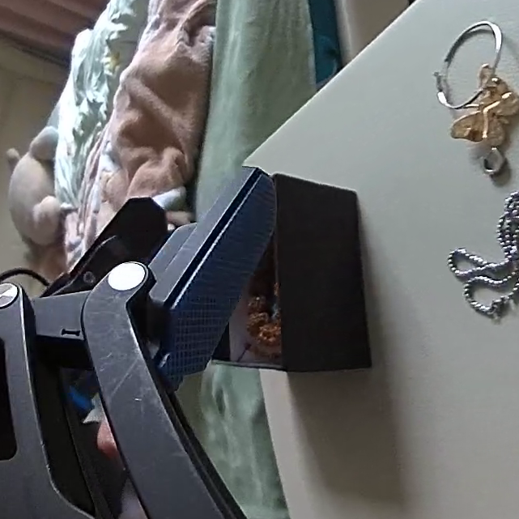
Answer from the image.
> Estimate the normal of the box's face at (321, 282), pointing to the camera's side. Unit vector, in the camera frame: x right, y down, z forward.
x=0.48, y=-0.16, z=-0.87
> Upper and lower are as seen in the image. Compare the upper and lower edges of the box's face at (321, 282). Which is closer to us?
lower
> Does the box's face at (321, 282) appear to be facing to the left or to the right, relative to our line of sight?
right
